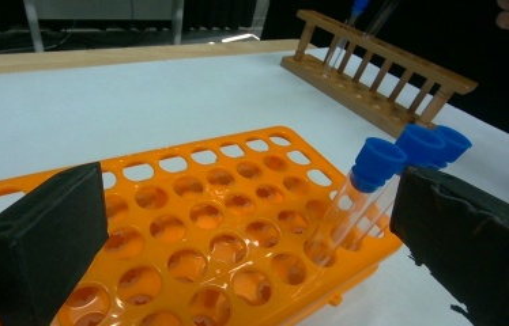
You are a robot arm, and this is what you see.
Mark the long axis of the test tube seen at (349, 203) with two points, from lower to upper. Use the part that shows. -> (311, 259) and (390, 143)
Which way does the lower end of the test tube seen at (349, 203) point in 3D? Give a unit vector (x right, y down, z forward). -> x=-0.22, y=0.73, z=0.65
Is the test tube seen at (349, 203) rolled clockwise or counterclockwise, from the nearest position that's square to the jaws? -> clockwise
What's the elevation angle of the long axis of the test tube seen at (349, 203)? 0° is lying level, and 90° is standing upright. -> 88°
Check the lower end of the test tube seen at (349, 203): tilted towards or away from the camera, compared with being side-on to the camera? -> away from the camera
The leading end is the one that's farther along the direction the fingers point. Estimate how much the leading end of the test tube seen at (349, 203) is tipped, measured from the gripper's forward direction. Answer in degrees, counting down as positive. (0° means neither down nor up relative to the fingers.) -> 65
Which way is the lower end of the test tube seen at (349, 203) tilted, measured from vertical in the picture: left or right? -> left
